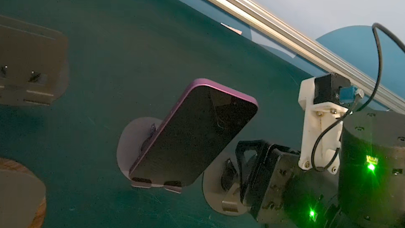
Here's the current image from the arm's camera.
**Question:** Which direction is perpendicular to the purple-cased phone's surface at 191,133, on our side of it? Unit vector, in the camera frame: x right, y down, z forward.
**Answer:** [0.04, 0.74, -0.67]

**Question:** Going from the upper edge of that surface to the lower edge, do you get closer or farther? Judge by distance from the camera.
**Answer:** Farther.

